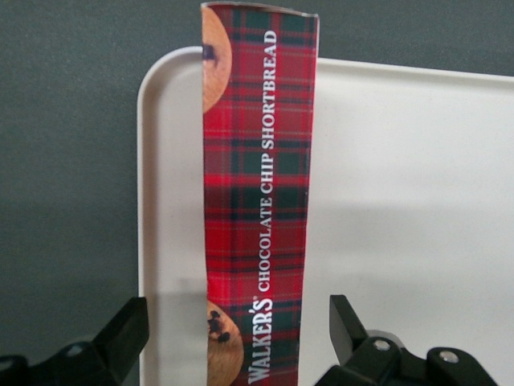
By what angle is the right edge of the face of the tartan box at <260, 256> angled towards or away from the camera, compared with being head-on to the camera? 9 degrees away
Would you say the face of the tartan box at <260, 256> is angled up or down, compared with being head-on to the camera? down
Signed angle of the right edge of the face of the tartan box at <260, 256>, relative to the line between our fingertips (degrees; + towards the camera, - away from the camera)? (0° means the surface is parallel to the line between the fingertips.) -8
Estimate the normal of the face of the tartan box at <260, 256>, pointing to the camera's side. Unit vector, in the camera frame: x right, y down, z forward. (0.13, 0.12, -0.98)
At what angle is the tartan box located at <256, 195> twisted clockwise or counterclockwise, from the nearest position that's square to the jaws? 2 degrees clockwise
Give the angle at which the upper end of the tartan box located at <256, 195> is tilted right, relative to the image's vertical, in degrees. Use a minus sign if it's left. 1
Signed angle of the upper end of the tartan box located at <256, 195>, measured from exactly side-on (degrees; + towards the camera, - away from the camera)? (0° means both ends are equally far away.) 12
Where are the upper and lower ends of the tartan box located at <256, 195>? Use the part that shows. <260, 2> and <252, 385>
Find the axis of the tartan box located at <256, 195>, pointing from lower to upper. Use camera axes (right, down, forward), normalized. (0.02, -0.99, -0.14)
